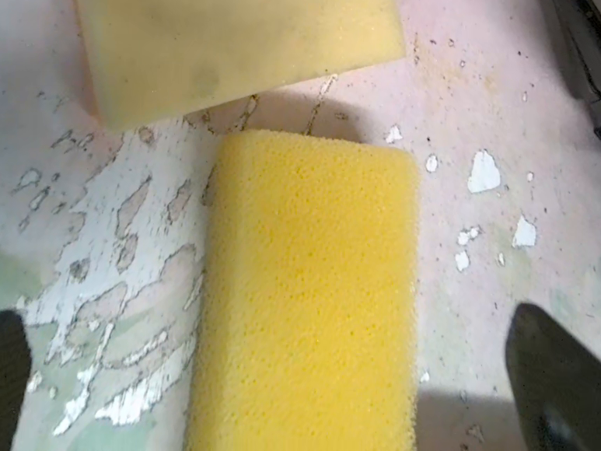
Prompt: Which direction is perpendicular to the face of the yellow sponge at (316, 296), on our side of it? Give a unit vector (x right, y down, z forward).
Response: x=0.50, y=0.11, z=-0.86

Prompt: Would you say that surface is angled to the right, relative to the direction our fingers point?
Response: Yes.

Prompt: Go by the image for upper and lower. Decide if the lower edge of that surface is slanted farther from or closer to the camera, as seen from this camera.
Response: Farther from the camera.

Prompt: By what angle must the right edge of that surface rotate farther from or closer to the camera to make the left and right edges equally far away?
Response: Turn it 32 degrees closer to the camera.

